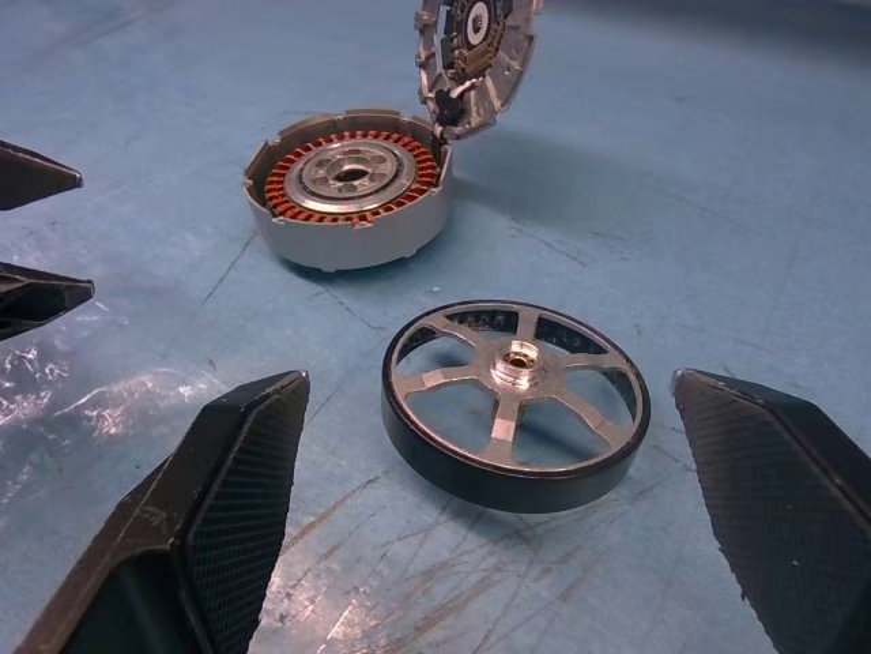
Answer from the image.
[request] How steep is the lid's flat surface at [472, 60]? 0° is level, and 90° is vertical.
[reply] 65°
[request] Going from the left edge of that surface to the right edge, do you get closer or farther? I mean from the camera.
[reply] closer
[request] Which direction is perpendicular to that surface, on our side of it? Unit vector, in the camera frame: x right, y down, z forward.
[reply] (-0.73, 0.22, -0.65)
